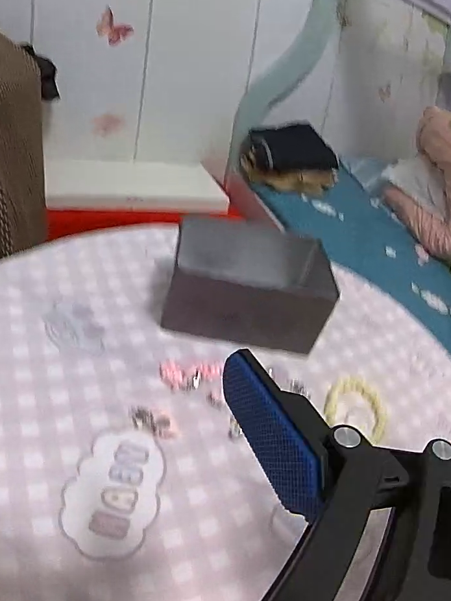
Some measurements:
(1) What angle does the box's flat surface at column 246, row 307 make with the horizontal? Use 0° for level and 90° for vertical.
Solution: 90°
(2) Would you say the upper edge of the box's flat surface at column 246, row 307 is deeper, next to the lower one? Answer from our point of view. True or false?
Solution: false
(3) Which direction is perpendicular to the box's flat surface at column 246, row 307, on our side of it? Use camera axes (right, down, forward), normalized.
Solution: x=0.01, y=0.63, z=-0.77
